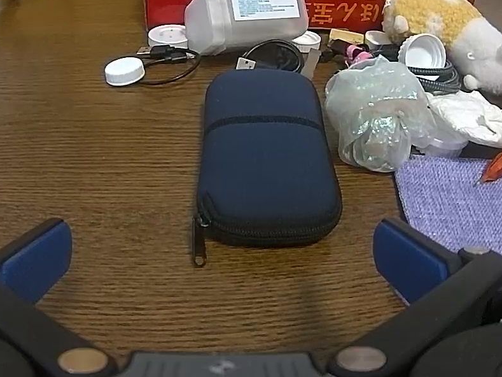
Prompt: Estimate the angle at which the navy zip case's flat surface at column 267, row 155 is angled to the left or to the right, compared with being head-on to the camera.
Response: right by 6°

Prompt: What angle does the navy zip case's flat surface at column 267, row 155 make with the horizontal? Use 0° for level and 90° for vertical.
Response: 5°

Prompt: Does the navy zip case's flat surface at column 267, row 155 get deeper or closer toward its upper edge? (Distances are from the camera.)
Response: deeper

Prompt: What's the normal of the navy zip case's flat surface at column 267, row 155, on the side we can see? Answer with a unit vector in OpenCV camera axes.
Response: x=0.05, y=-0.68, z=-0.73

